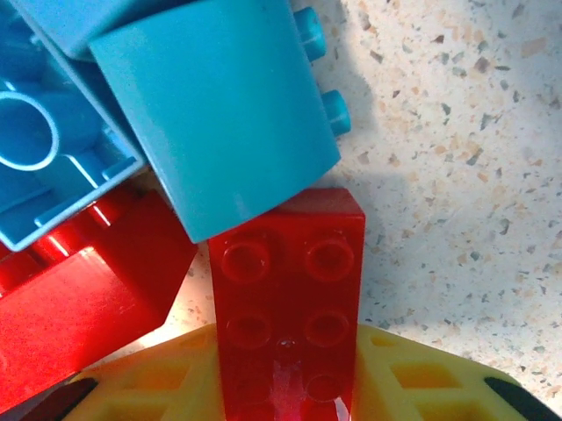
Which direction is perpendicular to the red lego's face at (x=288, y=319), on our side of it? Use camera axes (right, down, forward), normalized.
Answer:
[0.01, 0.27, -0.96]
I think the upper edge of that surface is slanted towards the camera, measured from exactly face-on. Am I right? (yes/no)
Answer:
yes
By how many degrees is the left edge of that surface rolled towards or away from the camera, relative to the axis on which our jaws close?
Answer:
towards by 1 degree
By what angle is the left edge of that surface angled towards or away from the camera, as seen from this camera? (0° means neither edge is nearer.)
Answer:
towards by 2 degrees
